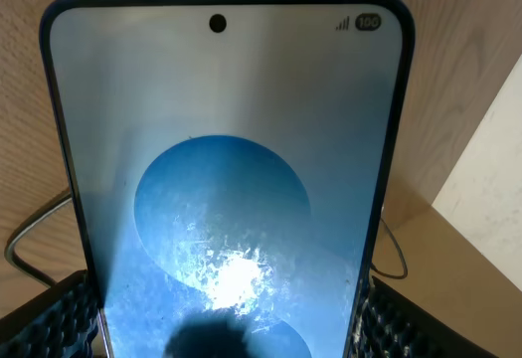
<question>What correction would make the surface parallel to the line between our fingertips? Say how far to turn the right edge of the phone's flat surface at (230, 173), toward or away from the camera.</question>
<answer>turn it away from the camera by 2°</answer>
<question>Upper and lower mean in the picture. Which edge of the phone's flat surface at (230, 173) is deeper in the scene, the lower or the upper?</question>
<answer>the lower edge</answer>
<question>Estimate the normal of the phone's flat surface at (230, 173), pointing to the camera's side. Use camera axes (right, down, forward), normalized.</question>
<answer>x=0.06, y=0.35, z=-0.93</answer>
